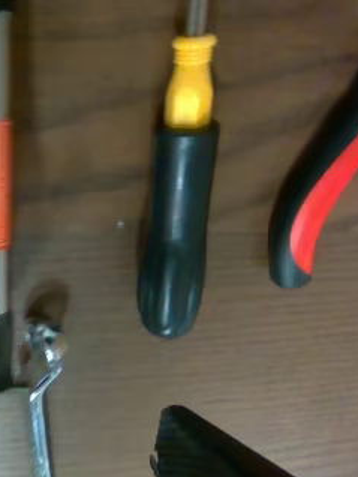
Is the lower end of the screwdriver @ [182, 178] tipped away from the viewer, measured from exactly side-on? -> yes
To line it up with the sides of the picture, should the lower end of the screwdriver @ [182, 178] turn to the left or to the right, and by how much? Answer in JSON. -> {"turn": "right", "degrees": 5}
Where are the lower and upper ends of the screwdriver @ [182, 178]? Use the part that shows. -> [169, 337] and [195, 0]
